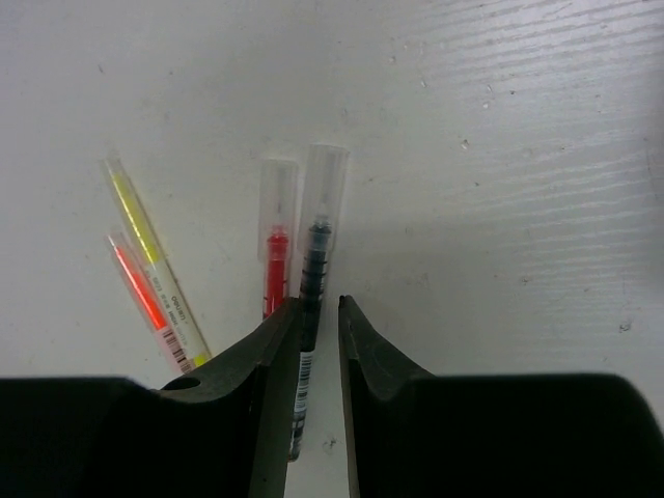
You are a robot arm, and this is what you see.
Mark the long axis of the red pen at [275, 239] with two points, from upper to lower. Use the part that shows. [278, 160] and [273, 318]
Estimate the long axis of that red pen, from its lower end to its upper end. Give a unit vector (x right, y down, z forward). x=0.05, y=-0.99, z=-0.15
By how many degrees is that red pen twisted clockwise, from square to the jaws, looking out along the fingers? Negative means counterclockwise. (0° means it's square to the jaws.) 5
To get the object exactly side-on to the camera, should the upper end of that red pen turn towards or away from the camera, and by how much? turn it away from the camera by 8 degrees
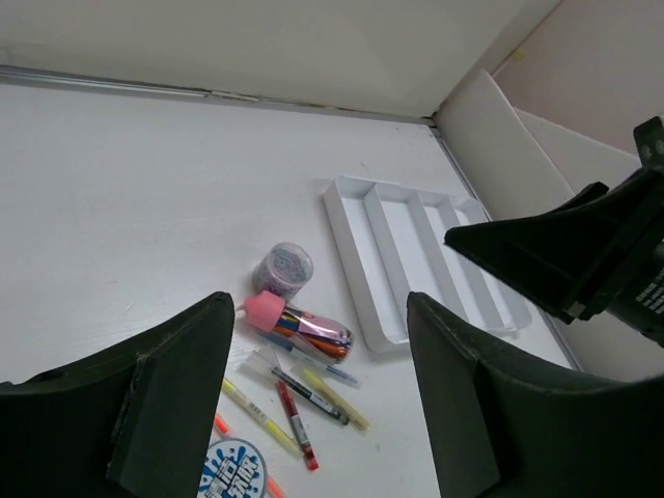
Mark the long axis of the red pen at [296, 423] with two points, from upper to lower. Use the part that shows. [279, 380] and [315, 469]
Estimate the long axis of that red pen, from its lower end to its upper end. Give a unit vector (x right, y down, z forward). x=-0.41, y=-0.85, z=0.33
